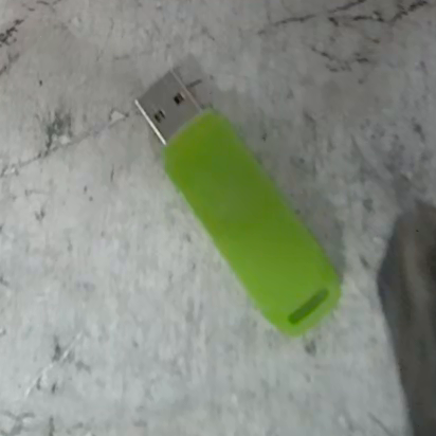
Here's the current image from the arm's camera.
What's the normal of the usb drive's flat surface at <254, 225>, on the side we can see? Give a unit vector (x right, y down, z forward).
[-0.10, 0.15, -0.98]
